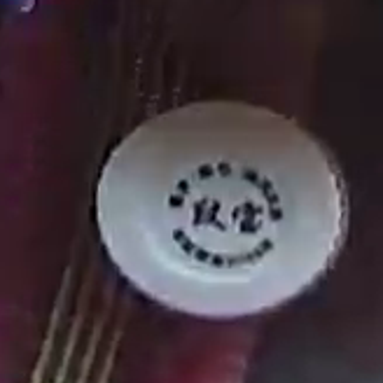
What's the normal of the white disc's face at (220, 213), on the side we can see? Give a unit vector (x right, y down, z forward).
x=-0.18, y=0.05, z=-0.98
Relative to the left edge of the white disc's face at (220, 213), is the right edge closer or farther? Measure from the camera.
Closer
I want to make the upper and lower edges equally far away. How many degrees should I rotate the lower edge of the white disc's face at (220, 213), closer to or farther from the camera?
Turn it 4 degrees closer to the camera
